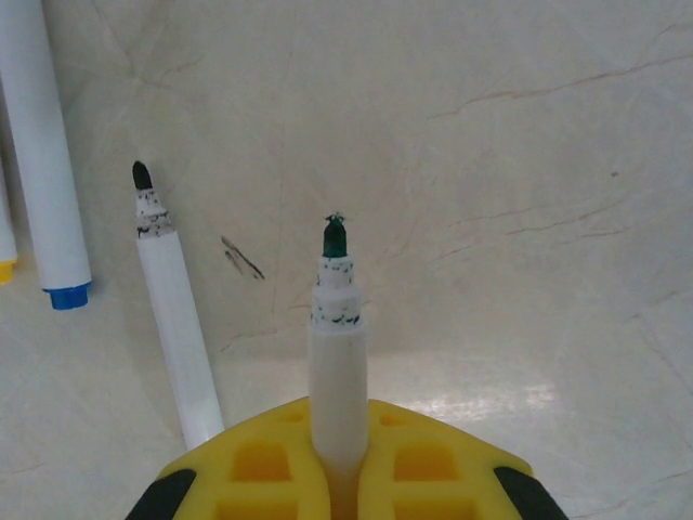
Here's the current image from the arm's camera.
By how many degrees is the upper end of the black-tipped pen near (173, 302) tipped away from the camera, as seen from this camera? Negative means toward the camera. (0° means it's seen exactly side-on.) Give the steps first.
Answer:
Ends: upper (139, 161); lower (209, 442)
Axis, lower to upper (right, down, forward): x=-0.15, y=-0.97, z=-0.21
Result: -15
